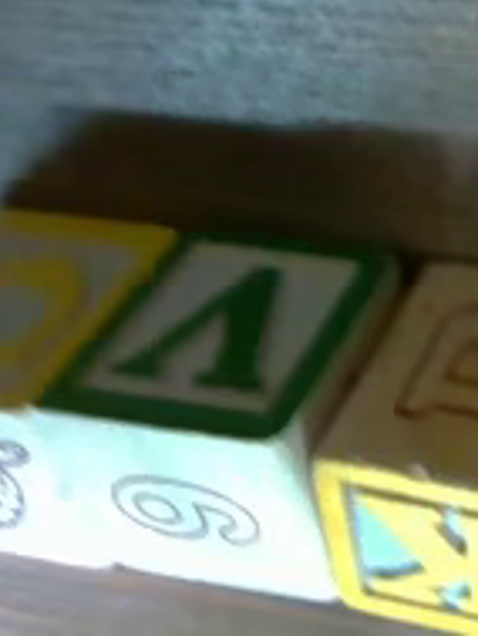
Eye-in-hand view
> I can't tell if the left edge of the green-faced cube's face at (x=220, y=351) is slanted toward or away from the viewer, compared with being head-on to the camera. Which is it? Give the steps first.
Normal (right, down, forward): [-0.28, -0.68, -0.68]
Result: Away
